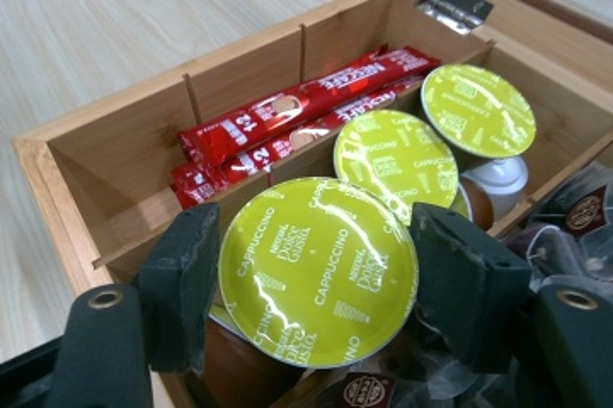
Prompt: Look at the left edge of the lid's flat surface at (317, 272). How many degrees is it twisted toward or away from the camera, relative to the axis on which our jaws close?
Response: 6 degrees away

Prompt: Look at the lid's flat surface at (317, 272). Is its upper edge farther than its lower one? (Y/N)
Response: Y

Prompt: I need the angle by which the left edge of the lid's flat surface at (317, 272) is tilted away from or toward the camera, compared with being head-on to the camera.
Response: 0 degrees

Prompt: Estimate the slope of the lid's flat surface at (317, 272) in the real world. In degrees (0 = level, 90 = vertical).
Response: 14 degrees

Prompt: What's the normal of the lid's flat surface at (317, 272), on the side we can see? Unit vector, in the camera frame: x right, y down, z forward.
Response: [-0.03, -0.33, -0.94]

